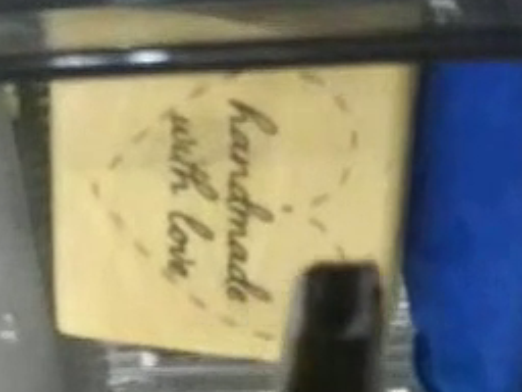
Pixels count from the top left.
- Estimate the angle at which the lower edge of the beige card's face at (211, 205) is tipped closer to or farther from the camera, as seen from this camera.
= farther by 24°
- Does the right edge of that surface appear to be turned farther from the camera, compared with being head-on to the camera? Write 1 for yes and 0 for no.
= 0
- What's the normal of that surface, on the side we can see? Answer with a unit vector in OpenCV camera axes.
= (-0.29, 0.38, -0.88)
